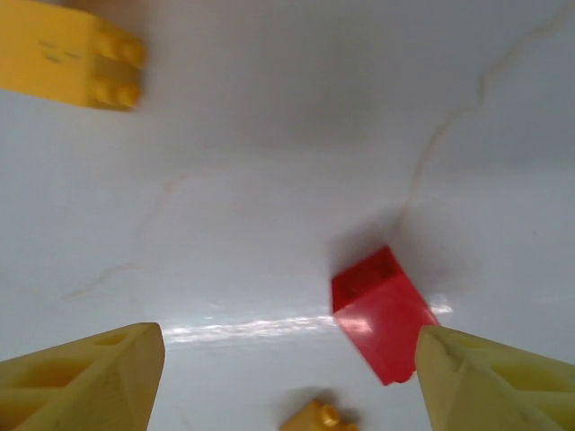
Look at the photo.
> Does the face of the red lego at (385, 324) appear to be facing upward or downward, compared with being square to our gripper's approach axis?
Up
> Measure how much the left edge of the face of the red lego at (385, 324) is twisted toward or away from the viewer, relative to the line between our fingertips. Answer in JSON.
{"direction": "away", "degrees": 6}
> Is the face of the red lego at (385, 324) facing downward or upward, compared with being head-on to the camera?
Down
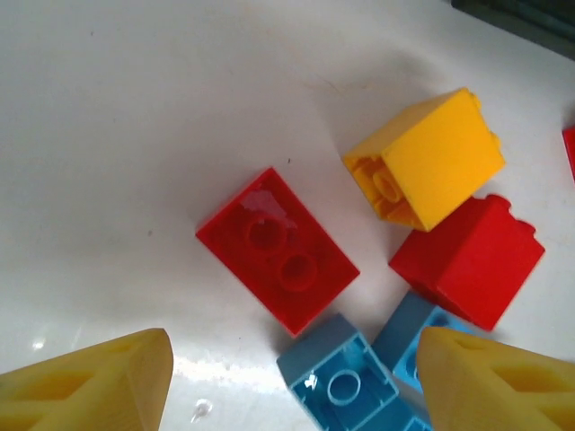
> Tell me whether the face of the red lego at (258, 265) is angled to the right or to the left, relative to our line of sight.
Right
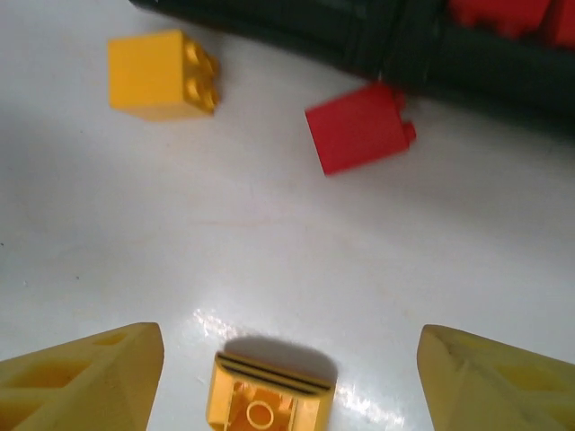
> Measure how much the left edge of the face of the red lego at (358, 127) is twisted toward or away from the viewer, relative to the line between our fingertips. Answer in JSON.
{"direction": "away", "degrees": 13}
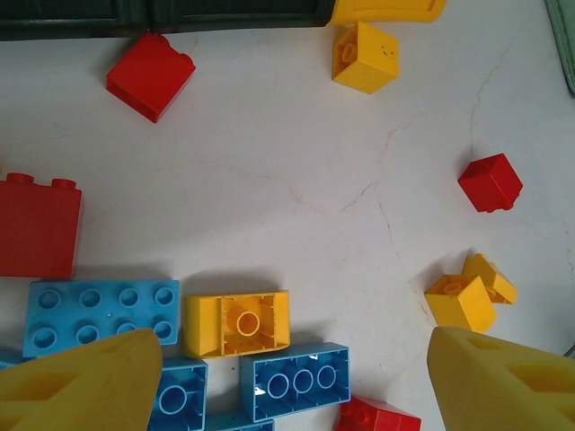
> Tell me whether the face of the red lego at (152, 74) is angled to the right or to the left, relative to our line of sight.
Right
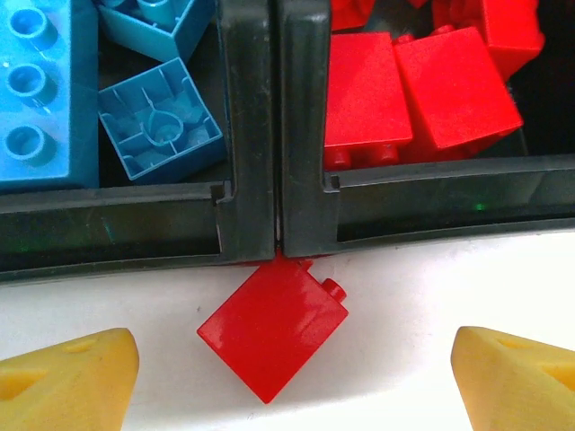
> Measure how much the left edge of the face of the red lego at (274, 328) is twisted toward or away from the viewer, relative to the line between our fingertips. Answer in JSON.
{"direction": "toward", "degrees": 7}
